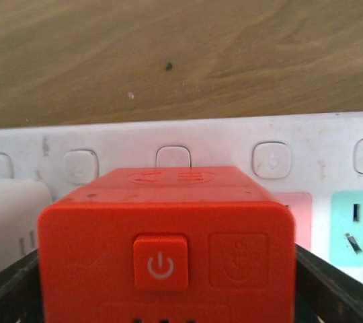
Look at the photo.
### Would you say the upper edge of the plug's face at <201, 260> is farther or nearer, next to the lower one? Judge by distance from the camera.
Nearer.

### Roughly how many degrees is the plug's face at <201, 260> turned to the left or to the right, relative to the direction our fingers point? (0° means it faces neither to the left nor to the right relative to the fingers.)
Left by 3 degrees.

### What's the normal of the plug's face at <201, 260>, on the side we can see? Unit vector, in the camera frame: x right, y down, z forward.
(0.01, 0.11, -0.99)

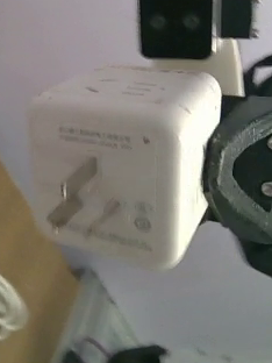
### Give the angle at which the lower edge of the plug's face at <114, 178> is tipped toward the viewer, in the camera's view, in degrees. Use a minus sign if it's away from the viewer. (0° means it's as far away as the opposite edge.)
-22

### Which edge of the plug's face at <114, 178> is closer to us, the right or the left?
Right.

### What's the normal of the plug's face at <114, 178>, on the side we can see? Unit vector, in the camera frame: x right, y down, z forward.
(-0.28, 0.37, -0.89)

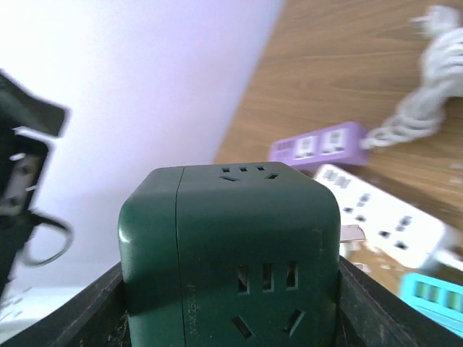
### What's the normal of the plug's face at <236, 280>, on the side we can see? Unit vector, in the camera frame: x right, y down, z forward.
(0.11, 0.12, -0.99)

